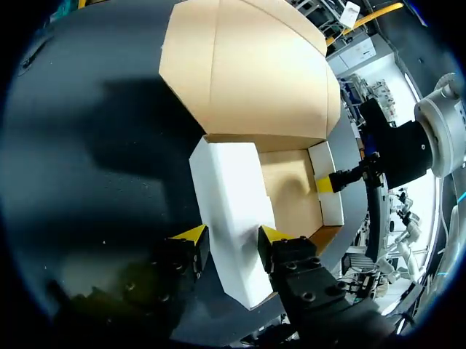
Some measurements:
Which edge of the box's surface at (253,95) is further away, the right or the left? Right
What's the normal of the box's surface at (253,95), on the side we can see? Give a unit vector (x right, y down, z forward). [0.53, 0.25, -0.81]
